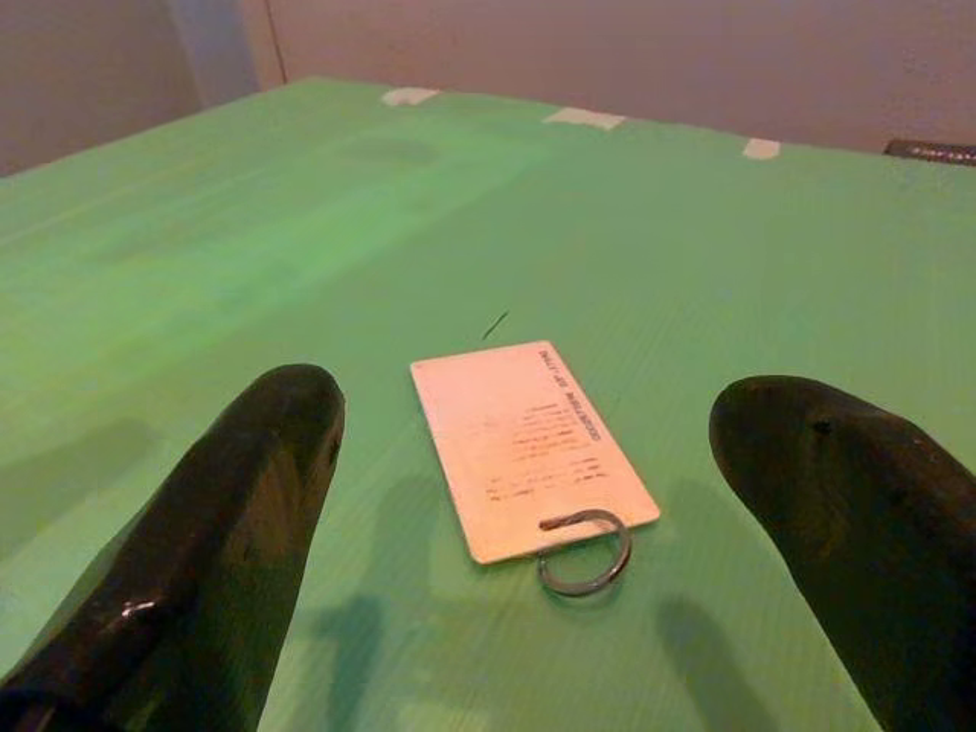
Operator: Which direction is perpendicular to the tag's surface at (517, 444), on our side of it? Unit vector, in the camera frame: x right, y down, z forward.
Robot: [-0.01, -0.75, -0.67]
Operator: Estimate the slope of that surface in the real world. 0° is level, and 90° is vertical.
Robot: 2 degrees.
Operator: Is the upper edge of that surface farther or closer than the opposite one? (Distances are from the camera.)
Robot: Farther.
